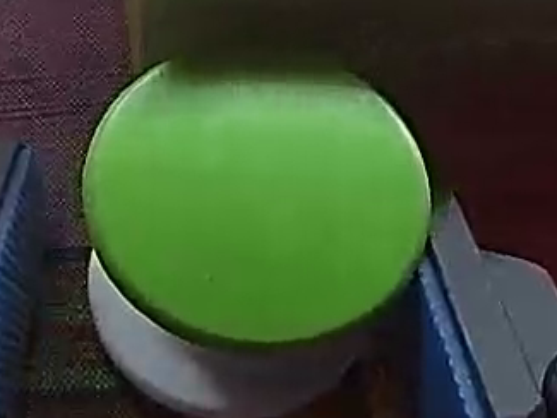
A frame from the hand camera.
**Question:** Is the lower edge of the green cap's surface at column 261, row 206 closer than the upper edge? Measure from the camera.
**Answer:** Yes.

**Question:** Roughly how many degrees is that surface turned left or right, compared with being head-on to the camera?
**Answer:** 5 degrees right.

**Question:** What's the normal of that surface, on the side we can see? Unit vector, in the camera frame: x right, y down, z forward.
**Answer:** x=0.09, y=-0.41, z=-0.91

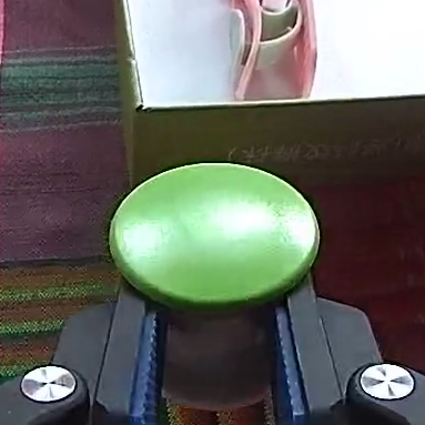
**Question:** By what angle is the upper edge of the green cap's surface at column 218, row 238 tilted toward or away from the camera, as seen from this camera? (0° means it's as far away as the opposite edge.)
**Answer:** 40 degrees away.

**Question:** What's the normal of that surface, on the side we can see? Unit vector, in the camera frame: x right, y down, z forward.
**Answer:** x=0.02, y=-0.67, z=-0.75

